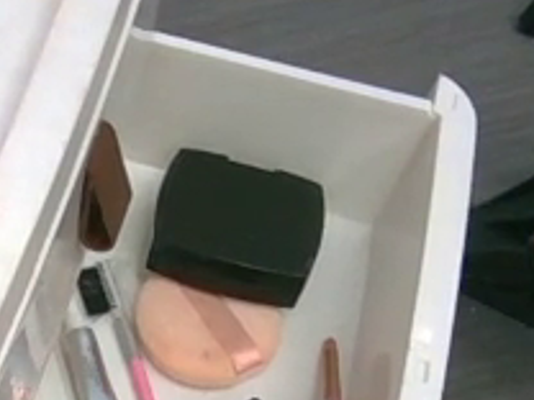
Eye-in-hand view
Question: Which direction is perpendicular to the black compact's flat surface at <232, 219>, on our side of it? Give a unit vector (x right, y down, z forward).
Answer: (0.27, -0.69, -0.67)

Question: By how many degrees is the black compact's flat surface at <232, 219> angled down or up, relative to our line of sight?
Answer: up by 45 degrees

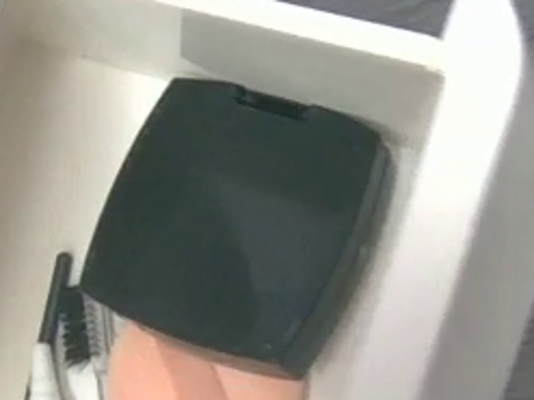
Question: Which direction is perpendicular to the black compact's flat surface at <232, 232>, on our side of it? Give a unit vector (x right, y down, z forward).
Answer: (-0.35, -0.37, -0.86)

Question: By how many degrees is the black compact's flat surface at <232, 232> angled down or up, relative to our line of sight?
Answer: up by 21 degrees

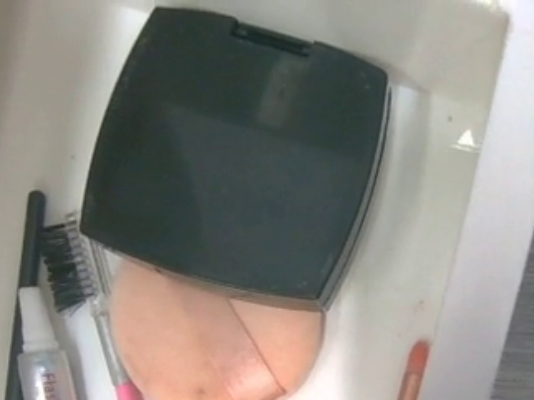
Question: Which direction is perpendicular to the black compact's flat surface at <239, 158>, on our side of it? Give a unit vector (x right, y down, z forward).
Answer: (-0.25, -0.21, -0.94)

